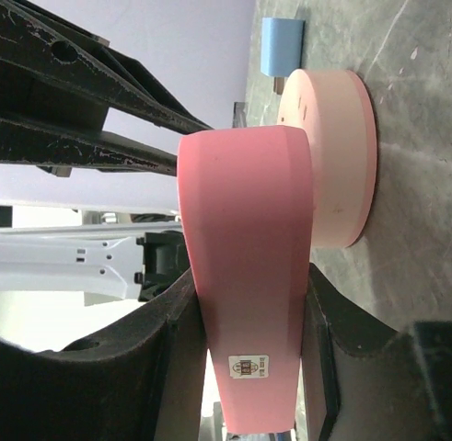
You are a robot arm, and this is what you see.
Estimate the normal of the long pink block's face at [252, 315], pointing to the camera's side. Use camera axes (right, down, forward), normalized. x=-0.04, y=0.65, z=-0.76
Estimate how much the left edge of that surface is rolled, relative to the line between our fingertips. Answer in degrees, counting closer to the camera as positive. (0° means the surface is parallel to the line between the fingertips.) 3
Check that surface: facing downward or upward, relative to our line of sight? down
